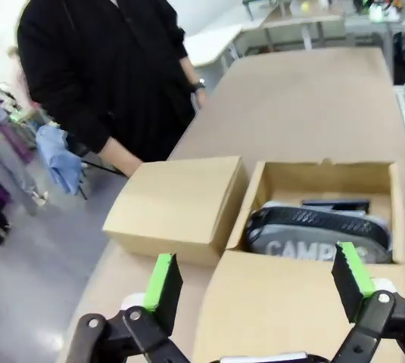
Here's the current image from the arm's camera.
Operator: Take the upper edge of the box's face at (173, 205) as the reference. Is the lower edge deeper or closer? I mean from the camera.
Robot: Closer
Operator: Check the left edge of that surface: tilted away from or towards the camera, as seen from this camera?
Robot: Away from the camera
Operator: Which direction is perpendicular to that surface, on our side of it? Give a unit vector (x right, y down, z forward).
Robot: (-0.37, -0.64, -0.67)
